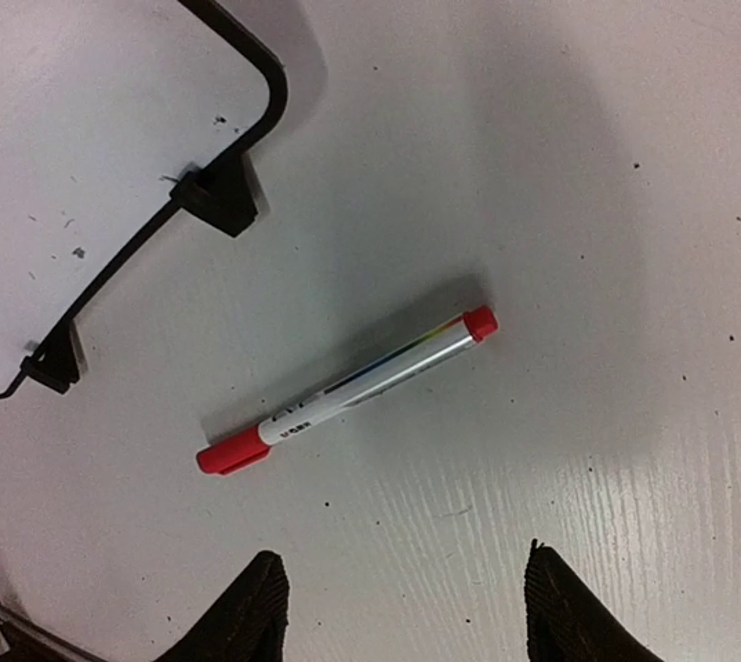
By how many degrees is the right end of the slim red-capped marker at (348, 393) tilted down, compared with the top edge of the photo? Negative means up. -28
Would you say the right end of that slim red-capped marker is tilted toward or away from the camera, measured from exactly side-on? Toward the camera.
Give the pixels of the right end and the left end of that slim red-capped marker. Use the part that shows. (494, 315) and (200, 469)
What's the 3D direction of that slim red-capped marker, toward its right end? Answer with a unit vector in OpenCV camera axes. (0.79, -0.46, -0.42)
